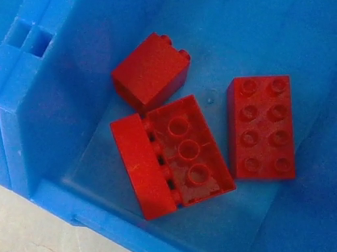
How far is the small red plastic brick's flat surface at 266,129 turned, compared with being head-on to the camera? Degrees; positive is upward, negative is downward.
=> 15
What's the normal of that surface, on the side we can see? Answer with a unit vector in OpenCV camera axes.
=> x=0.03, y=-0.26, z=-0.96
